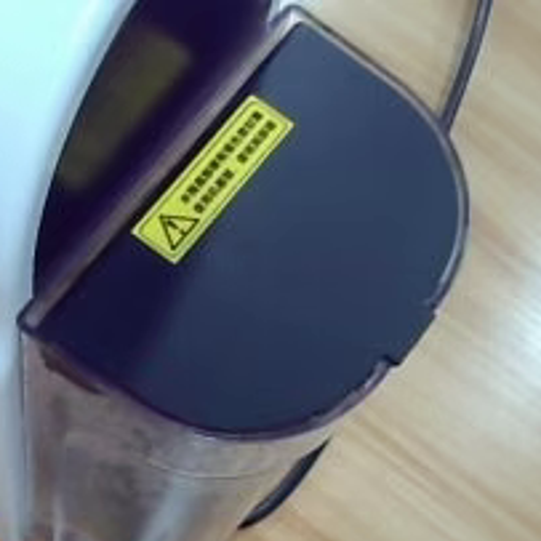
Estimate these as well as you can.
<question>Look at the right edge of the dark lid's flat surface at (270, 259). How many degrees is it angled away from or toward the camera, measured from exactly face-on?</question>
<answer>17 deg away</answer>
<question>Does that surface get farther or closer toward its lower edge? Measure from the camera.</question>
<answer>Closer</answer>
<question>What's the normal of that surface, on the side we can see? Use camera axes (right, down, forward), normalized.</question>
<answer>(0.25, -0.56, -0.79)</answer>
